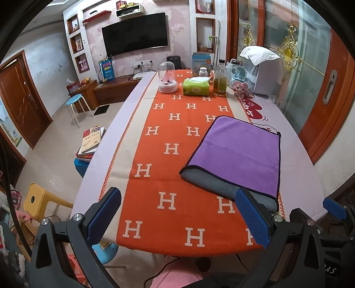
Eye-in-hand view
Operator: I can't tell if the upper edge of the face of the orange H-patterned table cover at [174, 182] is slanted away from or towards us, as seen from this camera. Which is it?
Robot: Away from us
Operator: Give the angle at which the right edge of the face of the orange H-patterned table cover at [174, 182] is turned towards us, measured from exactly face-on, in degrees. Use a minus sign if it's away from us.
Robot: 4
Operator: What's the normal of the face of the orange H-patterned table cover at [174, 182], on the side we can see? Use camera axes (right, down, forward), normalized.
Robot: x=-0.05, y=-0.68, z=-0.73
